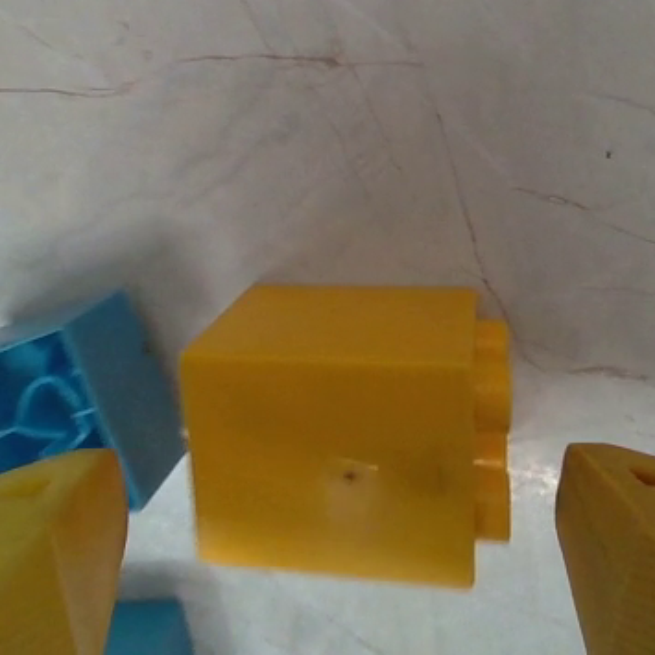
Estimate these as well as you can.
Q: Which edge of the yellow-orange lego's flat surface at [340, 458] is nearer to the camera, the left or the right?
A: Right
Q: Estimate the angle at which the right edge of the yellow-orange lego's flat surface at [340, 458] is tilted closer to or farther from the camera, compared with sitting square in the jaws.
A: Closer by 12 deg
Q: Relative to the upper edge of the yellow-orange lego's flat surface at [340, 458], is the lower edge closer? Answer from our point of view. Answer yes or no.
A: No
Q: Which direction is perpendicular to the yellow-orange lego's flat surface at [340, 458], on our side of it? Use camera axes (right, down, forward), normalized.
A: [-0.22, 0.33, -0.92]
